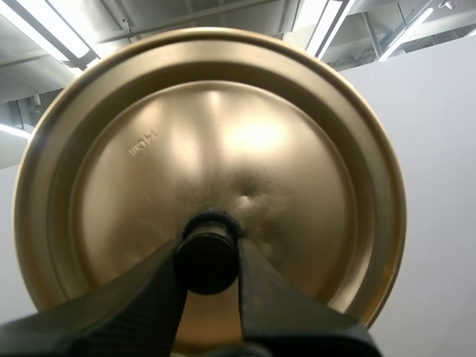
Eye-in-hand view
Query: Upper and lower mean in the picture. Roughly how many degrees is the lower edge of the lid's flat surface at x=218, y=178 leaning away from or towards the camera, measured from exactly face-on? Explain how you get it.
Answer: Normal (right, down, forward): (-0.01, 0.05, -1.00)
Result: away from the camera by 3 degrees
